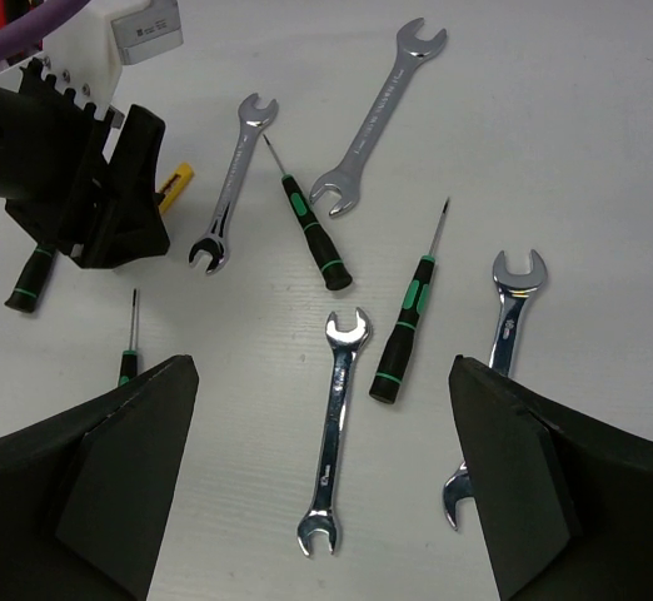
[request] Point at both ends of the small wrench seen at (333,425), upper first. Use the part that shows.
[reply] (351,307) and (314,558)
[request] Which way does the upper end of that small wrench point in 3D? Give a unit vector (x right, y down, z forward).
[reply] (0.15, -0.94, 0.30)
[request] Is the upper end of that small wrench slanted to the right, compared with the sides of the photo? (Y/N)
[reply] Y
